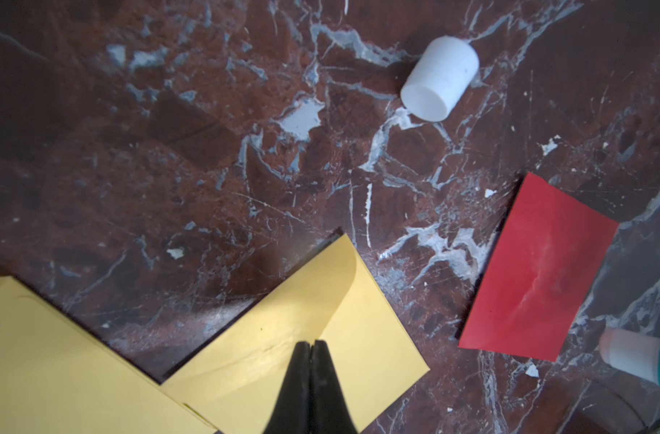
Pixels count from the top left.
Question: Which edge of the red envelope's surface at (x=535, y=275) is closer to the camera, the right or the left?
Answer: the left edge

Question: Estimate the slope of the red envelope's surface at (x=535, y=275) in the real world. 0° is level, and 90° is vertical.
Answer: 2 degrees

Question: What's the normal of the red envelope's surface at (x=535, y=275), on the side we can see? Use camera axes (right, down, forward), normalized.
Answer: (0.36, 0.21, -0.91)

